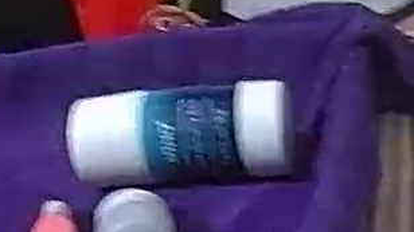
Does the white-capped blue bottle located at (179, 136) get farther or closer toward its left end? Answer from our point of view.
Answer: farther
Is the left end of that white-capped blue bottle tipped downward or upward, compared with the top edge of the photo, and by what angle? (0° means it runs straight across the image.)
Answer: downward by 4 degrees
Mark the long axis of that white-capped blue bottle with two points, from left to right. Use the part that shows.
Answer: (67, 147) and (292, 130)
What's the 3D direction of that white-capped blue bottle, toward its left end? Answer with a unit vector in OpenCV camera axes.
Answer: x=-0.97, y=0.07, z=0.21
